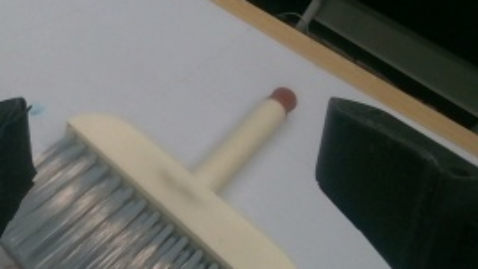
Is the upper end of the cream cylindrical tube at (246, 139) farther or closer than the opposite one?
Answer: Farther
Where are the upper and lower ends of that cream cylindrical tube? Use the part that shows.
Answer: (291, 92) and (202, 186)
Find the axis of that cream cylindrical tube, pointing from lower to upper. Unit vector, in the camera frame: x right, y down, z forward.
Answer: [0.47, -0.49, 0.74]
